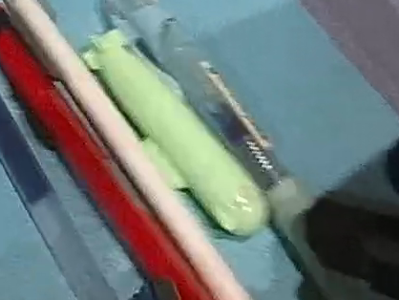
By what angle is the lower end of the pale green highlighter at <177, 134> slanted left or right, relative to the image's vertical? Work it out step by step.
Ends: lower <256, 232>; upper <95, 38>
Result: right by 40°
